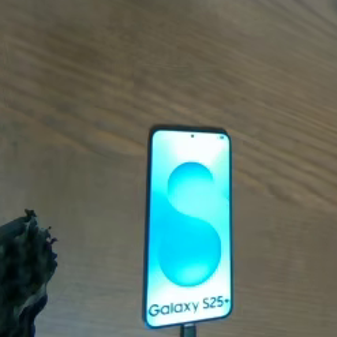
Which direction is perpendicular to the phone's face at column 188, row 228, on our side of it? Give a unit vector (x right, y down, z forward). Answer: [0.29, -0.09, -0.95]
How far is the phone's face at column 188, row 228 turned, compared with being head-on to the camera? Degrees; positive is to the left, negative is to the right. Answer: -20
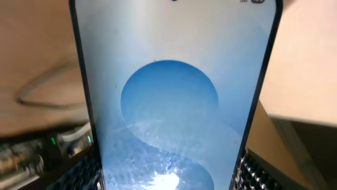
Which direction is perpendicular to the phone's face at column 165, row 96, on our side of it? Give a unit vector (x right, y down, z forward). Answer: [-0.05, 0.34, -0.94]
